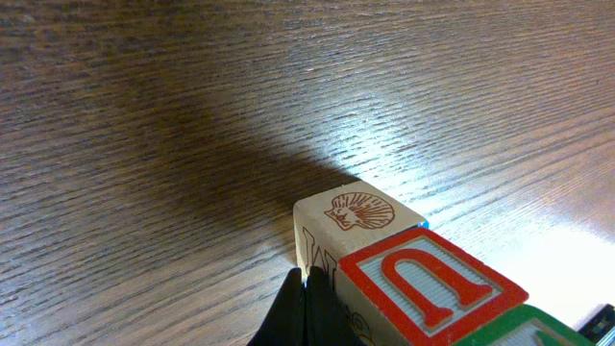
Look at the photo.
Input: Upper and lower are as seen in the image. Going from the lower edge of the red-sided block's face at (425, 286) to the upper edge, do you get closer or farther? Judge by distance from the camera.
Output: Farther
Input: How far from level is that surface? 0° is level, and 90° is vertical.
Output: 87°
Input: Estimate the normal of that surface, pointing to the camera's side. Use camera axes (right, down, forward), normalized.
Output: [-0.07, -0.87, -0.49]
